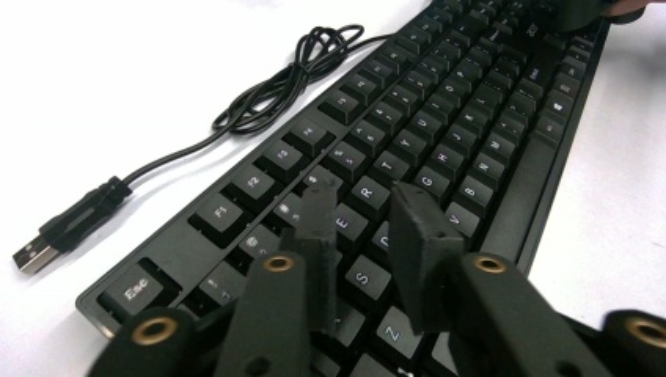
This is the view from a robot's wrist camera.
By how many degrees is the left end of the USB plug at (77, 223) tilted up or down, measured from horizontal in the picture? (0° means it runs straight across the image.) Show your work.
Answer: Ends: left (19, 269); right (125, 184)
Result: 38° down.
